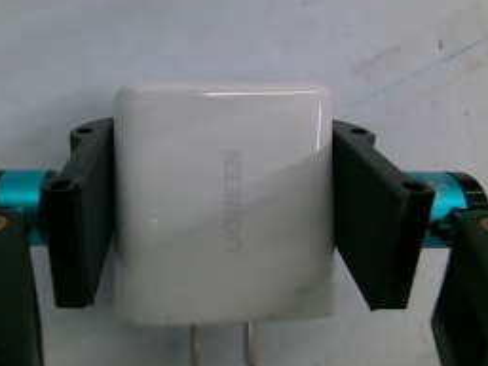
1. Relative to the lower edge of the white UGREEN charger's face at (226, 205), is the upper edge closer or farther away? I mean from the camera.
Closer
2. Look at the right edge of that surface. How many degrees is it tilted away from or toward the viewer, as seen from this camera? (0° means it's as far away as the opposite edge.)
9 degrees away from the viewer
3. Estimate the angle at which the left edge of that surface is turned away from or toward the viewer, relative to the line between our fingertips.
2 degrees toward the viewer
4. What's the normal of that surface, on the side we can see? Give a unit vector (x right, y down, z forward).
(0.19, 0.11, -0.98)
